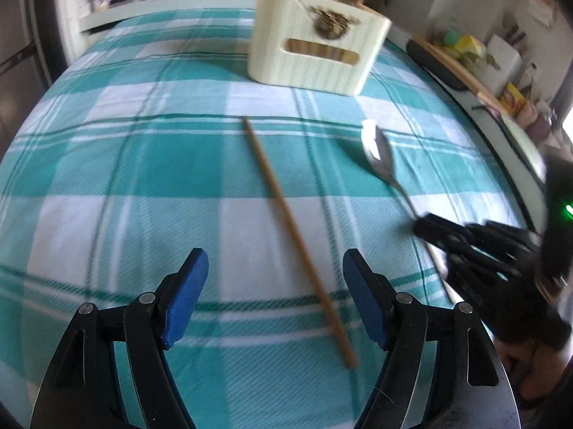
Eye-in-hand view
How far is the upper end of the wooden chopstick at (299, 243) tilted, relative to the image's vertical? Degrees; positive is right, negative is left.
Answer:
-24
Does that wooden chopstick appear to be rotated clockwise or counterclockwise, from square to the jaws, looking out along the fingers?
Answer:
counterclockwise
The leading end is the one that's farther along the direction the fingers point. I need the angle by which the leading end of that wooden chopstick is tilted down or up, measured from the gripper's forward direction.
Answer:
up by 45°
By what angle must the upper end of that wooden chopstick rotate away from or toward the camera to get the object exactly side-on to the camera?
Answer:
turn it toward the camera by 20°
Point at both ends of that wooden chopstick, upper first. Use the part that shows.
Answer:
(243, 117) and (354, 367)
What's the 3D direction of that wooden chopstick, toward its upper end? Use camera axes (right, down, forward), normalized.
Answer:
(-0.38, -0.85, 0.36)
